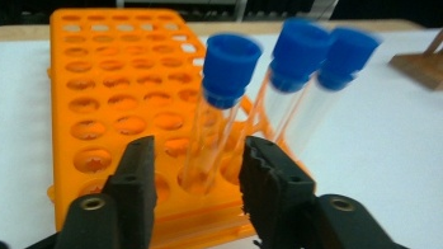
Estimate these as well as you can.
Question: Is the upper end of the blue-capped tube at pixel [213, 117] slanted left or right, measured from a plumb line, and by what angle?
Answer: right by 1°

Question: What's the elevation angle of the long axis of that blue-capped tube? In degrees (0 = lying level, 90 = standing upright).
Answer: 86°

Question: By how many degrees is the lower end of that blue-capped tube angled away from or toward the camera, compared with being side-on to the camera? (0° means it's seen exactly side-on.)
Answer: away from the camera by 45°

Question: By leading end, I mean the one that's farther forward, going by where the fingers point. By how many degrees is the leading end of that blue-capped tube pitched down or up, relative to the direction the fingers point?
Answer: down by 59°

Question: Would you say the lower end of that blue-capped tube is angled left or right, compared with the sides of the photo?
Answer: left

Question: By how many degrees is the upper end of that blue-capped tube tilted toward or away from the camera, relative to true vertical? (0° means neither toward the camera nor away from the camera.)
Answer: toward the camera by 4°

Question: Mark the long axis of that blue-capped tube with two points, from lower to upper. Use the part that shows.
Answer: [192, 193] and [237, 34]

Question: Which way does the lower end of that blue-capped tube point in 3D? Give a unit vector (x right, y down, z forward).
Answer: [-0.22, 0.71, 0.67]

